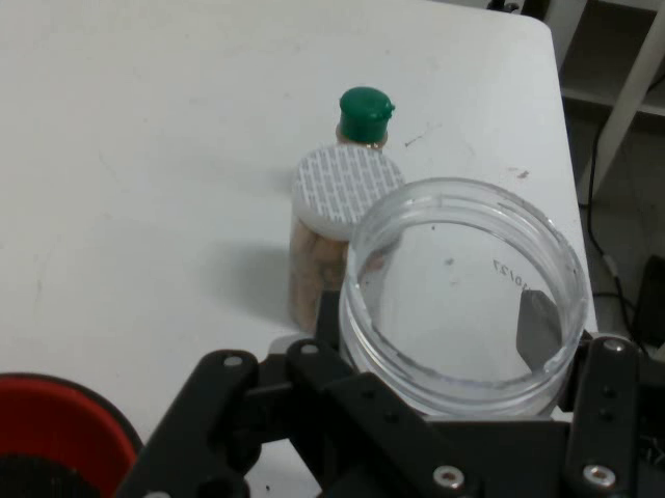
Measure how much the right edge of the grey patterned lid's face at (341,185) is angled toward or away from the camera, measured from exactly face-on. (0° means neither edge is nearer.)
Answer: Away by 7°.
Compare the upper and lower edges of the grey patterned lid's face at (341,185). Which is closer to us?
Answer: Lower.
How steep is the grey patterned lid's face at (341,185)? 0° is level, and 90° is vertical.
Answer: 2°.
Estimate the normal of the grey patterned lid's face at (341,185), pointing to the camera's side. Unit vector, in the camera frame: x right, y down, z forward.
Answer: [0.08, -0.64, -0.77]
